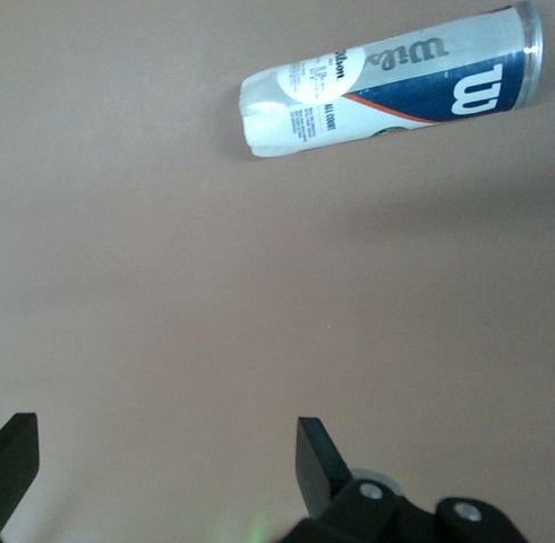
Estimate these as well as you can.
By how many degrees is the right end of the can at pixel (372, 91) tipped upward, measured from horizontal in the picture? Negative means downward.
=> 13
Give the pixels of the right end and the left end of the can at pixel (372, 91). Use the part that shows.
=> (541, 50) and (242, 121)
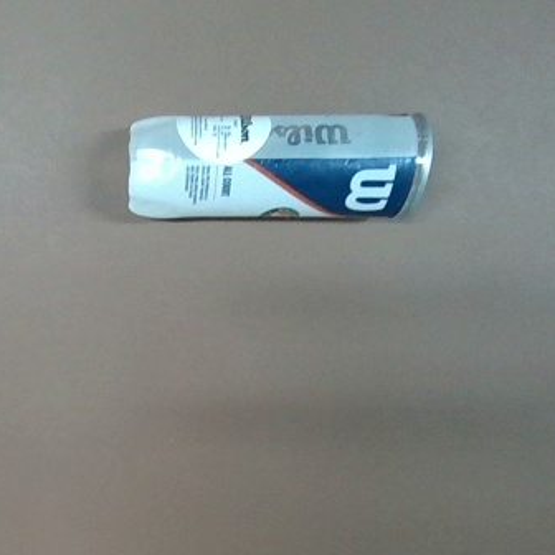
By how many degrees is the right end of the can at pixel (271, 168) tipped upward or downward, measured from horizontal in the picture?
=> Up by 1°
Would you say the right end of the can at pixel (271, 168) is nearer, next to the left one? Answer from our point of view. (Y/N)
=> N
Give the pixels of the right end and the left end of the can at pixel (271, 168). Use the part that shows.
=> (430, 165) and (129, 171)
